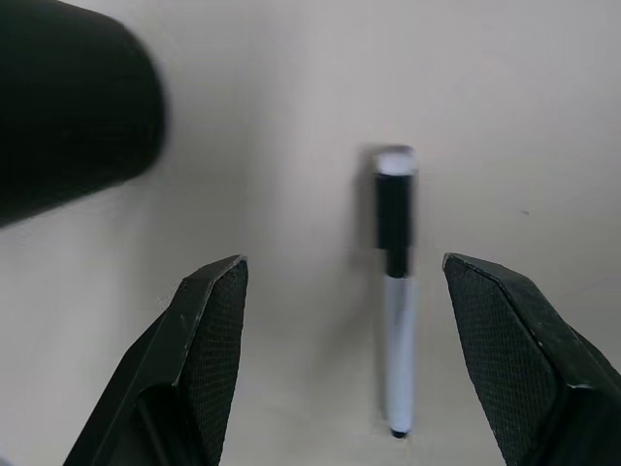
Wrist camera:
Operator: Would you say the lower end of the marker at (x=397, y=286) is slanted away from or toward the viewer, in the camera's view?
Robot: away
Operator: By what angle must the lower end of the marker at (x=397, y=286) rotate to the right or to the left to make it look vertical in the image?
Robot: turn it left by 2 degrees
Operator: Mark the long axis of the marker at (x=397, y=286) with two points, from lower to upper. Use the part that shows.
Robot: (x=403, y=438) and (x=391, y=147)
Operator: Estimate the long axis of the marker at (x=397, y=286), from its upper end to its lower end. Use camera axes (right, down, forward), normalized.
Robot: [0.13, 0.91, 0.40]
